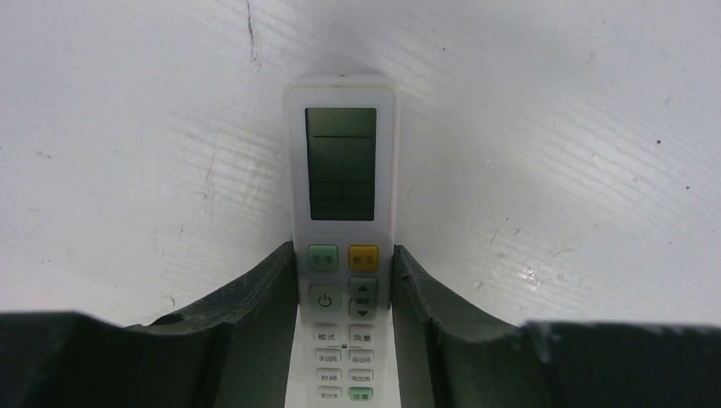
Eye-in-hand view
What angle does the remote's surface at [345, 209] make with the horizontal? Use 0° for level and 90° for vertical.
3 deg
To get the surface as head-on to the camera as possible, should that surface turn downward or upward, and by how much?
turn it 27 deg up
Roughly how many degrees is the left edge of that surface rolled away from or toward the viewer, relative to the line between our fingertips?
1 deg toward
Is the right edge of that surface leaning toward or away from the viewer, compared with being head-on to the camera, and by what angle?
2 deg toward
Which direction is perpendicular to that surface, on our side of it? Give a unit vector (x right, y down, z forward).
(0.00, 0.44, -0.90)
